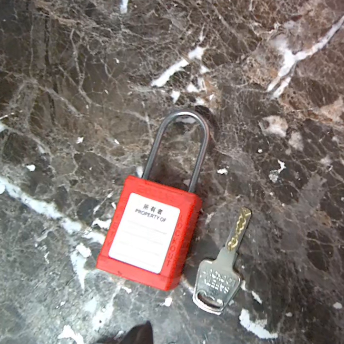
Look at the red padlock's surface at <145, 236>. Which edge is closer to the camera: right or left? right
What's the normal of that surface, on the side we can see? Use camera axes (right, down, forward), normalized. (-0.26, -0.21, -0.94)
